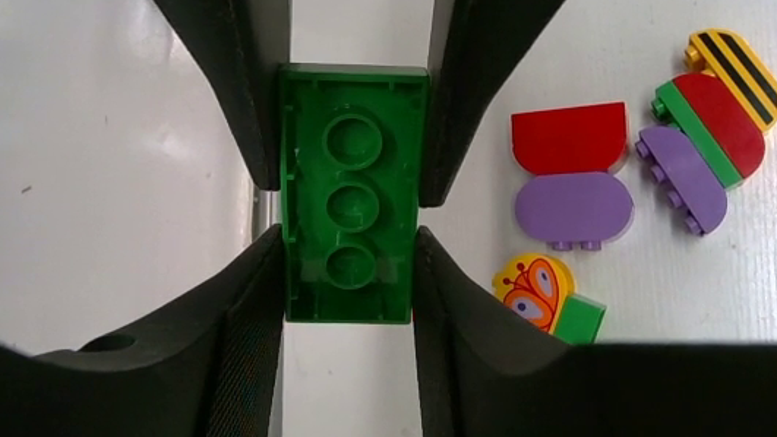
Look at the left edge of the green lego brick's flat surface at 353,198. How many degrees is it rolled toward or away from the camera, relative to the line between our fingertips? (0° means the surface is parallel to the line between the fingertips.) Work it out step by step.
Normal (right, down, forward): (0.04, 0.42, -0.91)
Line between the fingertips: (1.00, 0.01, 0.02)
Result: 1° toward
